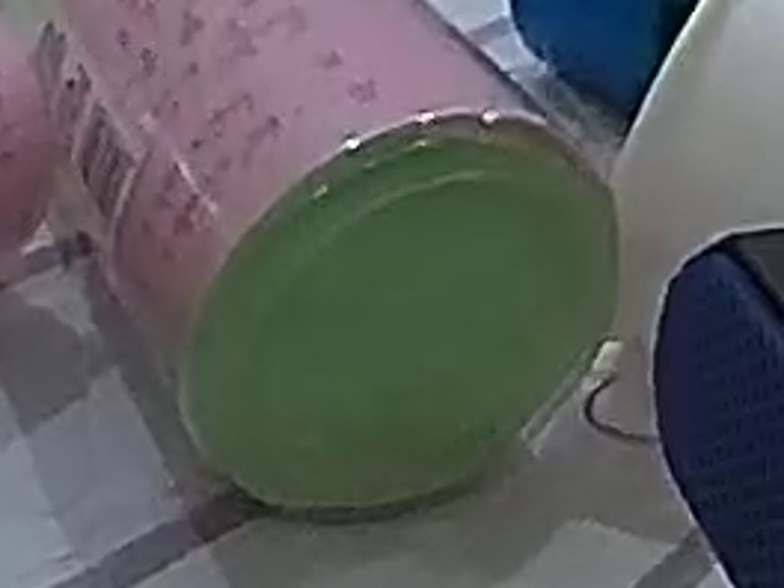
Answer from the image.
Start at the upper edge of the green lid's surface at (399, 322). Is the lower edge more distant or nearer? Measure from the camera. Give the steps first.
Normal (right, down, forward): (0.41, 0.49, -0.77)
Result: more distant
